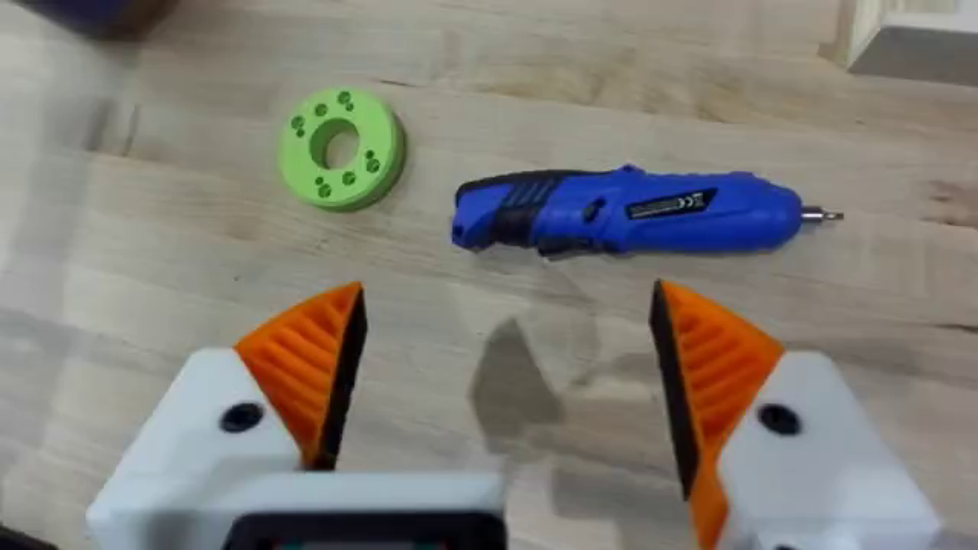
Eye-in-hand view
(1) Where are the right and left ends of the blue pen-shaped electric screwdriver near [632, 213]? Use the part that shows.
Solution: [841, 217] and [453, 210]
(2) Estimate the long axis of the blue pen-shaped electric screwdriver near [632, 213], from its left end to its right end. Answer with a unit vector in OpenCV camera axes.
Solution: (0.97, 0.04, -0.24)
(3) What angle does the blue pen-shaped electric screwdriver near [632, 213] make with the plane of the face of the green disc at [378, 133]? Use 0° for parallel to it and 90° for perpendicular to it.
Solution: 2°
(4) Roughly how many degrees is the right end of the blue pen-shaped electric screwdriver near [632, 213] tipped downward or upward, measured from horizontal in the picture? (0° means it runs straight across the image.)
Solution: downward by 1°
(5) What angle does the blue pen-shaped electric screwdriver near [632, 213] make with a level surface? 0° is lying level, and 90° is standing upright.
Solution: 1°
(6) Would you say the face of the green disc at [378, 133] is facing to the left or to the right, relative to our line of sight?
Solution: to the left
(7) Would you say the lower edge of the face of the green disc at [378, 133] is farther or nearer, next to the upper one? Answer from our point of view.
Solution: nearer
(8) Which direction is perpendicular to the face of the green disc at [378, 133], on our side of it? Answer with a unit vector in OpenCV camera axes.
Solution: (-0.20, -0.14, -0.97)
